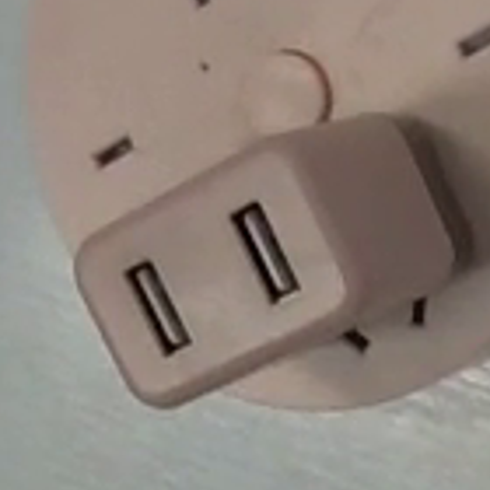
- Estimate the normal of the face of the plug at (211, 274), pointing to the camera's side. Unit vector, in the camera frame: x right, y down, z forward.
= x=-0.44, y=0.10, z=-0.89
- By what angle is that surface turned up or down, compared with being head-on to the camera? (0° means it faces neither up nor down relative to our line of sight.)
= Down by 8°
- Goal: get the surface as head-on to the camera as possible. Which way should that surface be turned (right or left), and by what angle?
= Turn it right by 28°
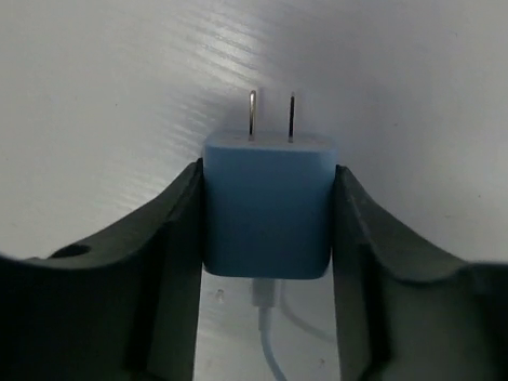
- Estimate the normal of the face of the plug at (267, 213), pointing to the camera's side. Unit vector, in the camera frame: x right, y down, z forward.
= x=-0.05, y=0.25, z=-0.97
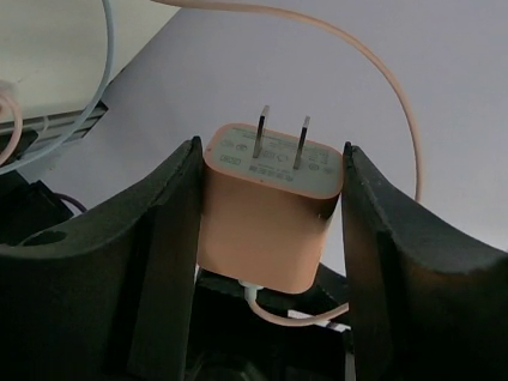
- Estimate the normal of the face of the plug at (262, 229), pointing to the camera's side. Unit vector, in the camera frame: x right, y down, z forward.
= x=-0.20, y=0.64, z=-0.74
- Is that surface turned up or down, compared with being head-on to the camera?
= Down
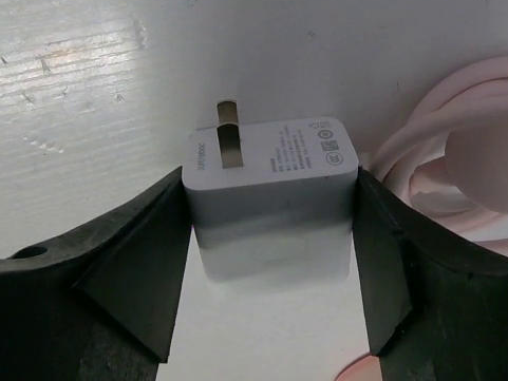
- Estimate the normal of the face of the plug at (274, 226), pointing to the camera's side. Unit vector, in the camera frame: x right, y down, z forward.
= x=0.05, y=0.67, z=-0.74
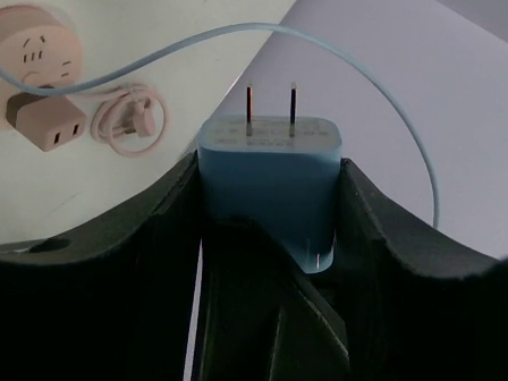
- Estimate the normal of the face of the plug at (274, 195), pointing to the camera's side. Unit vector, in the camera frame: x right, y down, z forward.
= x=-0.05, y=0.48, z=-0.88
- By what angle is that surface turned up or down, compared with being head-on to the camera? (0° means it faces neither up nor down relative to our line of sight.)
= Down by 29°
